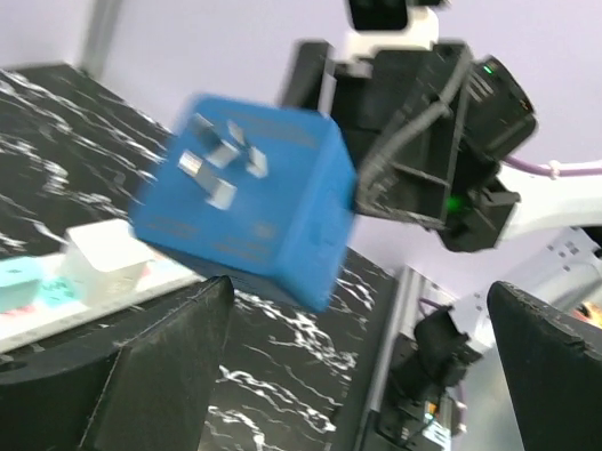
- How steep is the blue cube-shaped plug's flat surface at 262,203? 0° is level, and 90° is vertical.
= 55 deg.
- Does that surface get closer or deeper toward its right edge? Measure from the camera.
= Closer.
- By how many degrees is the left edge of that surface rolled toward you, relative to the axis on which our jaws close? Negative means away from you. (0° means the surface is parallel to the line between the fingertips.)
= -10
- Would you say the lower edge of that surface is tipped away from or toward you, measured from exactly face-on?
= Toward.
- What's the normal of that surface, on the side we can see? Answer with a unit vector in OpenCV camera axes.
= [-0.30, -0.31, -0.90]
